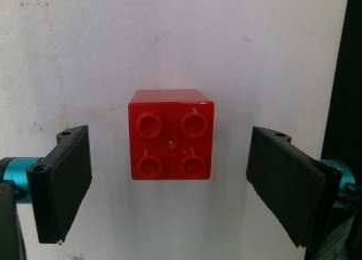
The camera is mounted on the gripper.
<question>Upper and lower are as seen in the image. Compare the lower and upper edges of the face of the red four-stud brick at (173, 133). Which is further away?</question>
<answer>lower</answer>
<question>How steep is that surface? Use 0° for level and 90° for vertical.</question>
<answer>1 deg</answer>
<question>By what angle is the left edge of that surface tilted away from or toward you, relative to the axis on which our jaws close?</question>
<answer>away by 2 deg</answer>
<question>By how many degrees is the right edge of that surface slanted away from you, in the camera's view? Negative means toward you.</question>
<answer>5</answer>
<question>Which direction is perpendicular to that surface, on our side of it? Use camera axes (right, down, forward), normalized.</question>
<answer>x=0.11, y=0.23, z=-0.97</answer>
